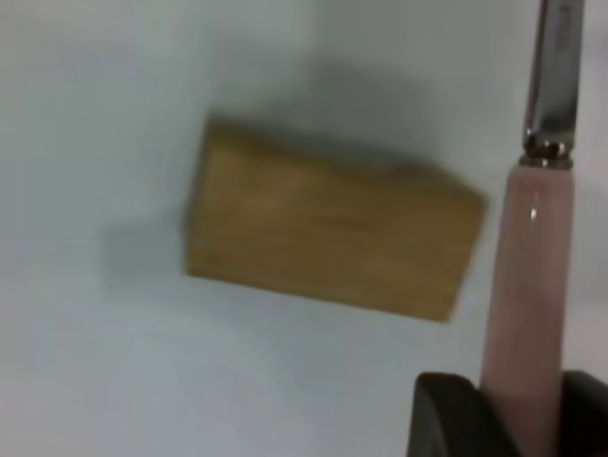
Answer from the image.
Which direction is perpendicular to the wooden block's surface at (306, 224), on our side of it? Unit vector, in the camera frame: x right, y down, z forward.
(0.06, 0.32, -0.94)
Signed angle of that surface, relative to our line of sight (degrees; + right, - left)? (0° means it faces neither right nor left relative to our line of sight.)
4
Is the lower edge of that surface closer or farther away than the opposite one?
farther away
